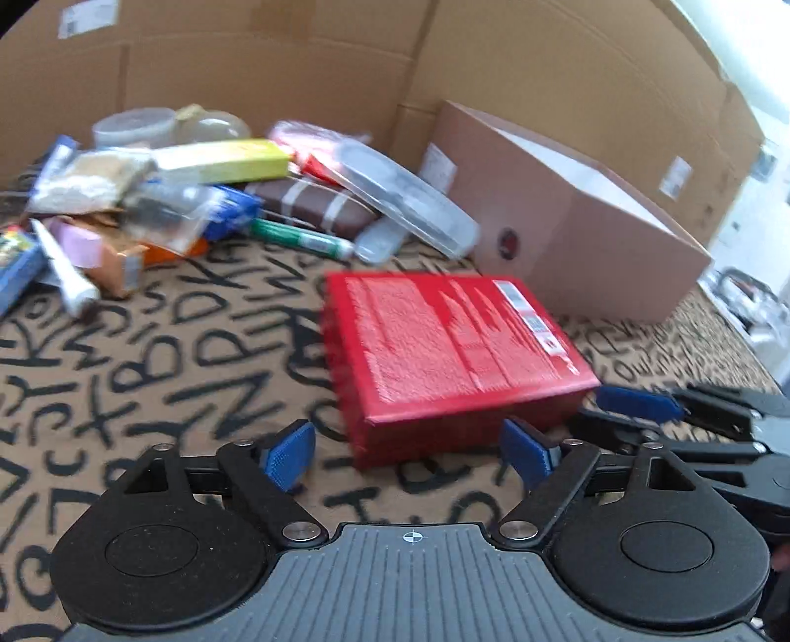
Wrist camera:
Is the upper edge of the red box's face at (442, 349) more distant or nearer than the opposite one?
more distant
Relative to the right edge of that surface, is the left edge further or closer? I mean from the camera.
closer
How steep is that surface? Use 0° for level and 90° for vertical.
4 degrees
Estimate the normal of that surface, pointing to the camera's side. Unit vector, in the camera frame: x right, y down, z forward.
x=0.21, y=-0.73, z=-0.65
